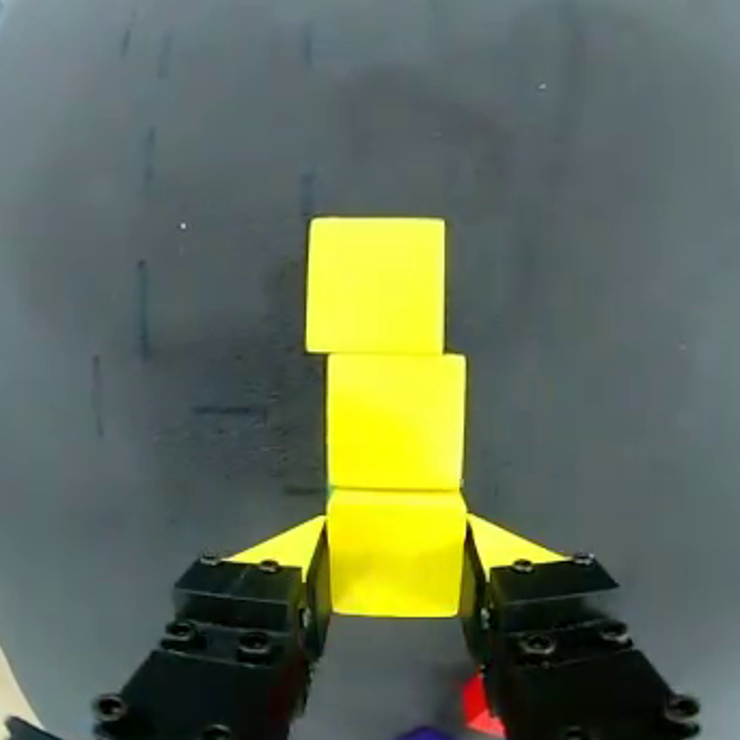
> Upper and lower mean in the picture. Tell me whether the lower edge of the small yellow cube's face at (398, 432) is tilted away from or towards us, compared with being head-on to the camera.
away
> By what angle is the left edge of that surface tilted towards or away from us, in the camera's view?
away by 2 deg
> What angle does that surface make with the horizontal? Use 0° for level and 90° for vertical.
2 deg
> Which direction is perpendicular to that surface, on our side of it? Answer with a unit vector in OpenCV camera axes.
(-0.10, 0.09, -0.99)
